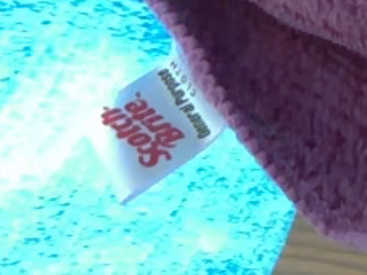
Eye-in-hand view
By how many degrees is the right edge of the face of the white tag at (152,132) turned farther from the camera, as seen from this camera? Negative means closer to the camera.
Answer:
-10
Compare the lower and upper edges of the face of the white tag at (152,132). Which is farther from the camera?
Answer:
Lower.
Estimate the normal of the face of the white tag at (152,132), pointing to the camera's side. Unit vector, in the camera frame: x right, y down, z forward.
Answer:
x=-0.11, y=0.48, z=-0.87
